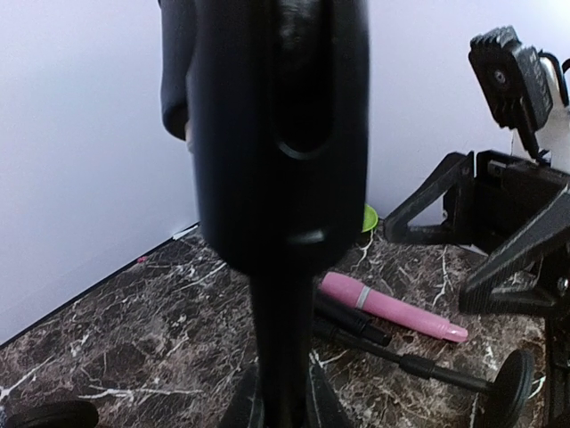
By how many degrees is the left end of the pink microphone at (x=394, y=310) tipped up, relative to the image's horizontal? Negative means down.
22

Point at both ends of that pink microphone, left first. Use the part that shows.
(x=323, y=280) and (x=466, y=338)

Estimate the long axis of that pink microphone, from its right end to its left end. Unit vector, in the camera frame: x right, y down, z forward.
[-0.86, -0.33, 0.38]

